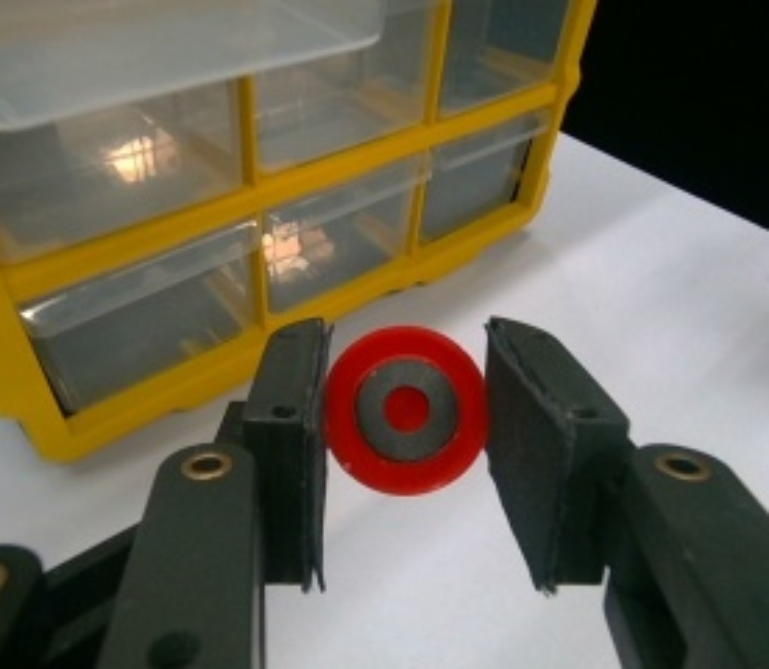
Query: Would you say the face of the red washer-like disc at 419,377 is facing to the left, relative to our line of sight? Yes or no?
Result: no
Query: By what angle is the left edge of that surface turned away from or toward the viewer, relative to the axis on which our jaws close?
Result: 4 deg toward
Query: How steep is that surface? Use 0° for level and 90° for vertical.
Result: 44 deg
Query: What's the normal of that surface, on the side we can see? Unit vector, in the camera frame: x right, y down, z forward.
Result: (0.14, -0.03, -0.99)
